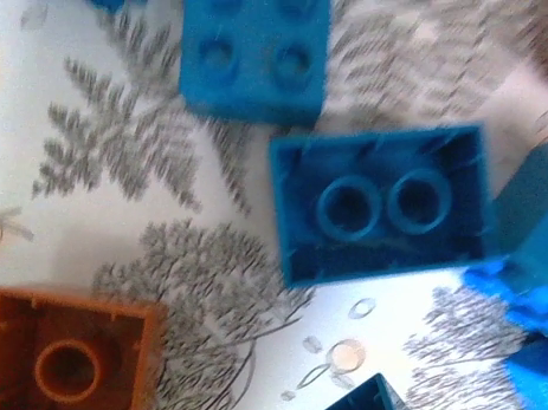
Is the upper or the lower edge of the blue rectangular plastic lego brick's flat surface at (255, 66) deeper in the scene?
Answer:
upper
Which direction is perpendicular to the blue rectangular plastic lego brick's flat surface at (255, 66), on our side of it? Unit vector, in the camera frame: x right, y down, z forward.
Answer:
x=0.03, y=-0.11, z=-0.99
